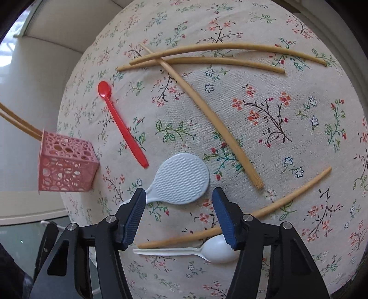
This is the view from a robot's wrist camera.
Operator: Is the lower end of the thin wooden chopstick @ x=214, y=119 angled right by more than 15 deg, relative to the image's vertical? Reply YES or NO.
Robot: YES
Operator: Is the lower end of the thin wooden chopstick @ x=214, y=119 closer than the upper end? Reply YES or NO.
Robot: YES
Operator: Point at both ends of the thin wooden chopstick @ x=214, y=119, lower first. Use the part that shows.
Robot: x=261, y=187 and x=158, y=58
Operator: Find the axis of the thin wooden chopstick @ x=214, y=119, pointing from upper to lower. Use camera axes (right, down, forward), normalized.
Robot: (0.53, 0.81, -0.26)
